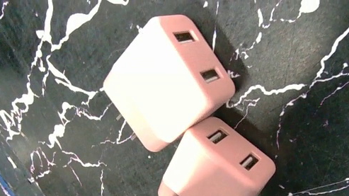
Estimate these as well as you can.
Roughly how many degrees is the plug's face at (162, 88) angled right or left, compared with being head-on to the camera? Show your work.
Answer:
Normal (right, down, forward): x=-0.53, y=0.21, z=-0.82
Result: Left by 35°.
